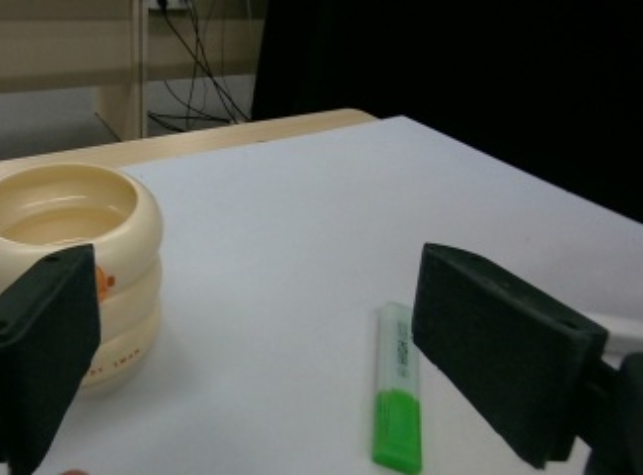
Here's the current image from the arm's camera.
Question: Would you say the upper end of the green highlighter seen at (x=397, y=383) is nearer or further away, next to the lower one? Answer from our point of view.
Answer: further away

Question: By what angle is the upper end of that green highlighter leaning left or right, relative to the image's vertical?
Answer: 1 degree left

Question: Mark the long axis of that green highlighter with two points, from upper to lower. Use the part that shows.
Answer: (x=395, y=303) and (x=399, y=471)

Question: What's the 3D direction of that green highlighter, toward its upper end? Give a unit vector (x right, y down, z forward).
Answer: [0.12, -0.55, 0.83]

